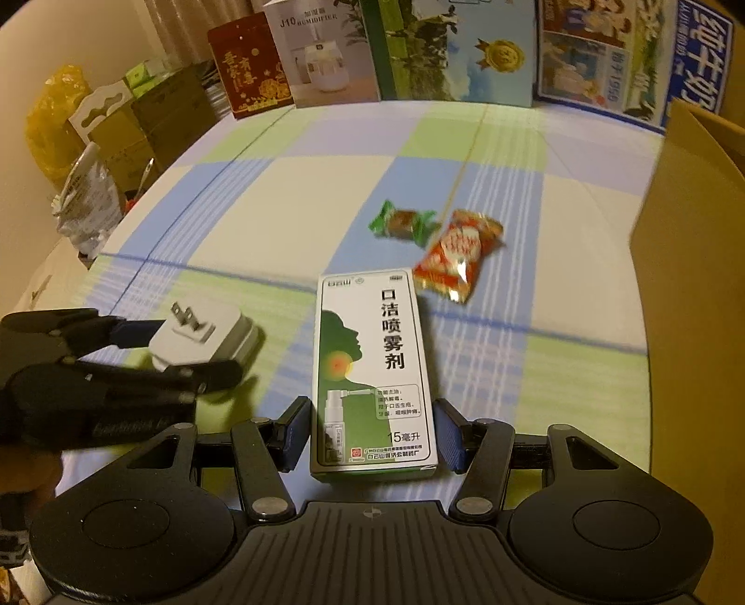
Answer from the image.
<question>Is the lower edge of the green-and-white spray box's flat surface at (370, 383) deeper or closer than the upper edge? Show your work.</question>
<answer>Normal (right, down, forward): [-0.13, -0.58, -0.81]
Result: Closer.</answer>
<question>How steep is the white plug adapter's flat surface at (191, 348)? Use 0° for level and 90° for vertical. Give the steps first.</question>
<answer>Normal (right, down, forward): [-0.01, -0.71, -0.70]
Up: [-0.17, -0.57, -0.80]
Result: 14 degrees.</answer>
